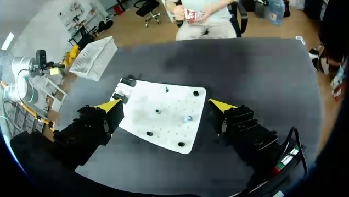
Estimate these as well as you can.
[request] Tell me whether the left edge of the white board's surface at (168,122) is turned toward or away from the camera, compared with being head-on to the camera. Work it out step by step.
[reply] Normal (right, down, forward): [-0.33, -0.38, -0.86]
Result: away
